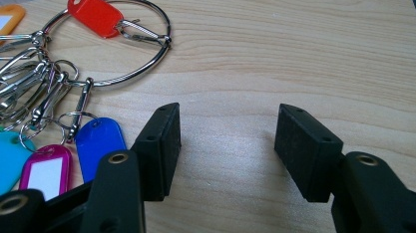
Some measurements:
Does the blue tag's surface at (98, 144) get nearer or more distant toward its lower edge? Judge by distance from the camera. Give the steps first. Normal (right, down, forward): x=0.00, y=-0.52, z=-0.86
Result: Nearer
